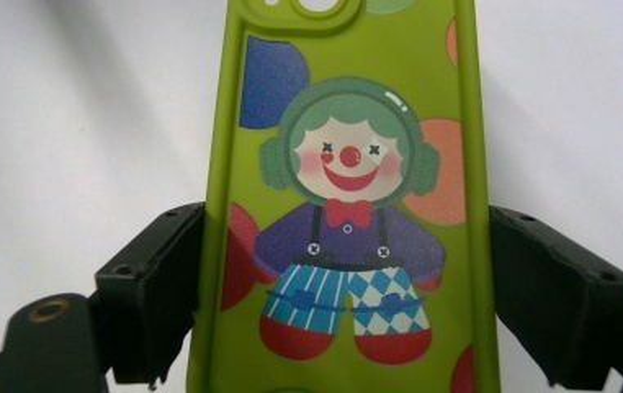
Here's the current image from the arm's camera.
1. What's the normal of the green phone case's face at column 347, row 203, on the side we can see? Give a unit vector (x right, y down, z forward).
x=-0.02, y=-0.20, z=-0.98
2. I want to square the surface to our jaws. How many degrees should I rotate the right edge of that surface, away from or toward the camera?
Turn it away from the camera by 2°
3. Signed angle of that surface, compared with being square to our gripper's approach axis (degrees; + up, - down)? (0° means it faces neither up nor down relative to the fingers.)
29
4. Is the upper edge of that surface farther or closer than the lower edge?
Farther
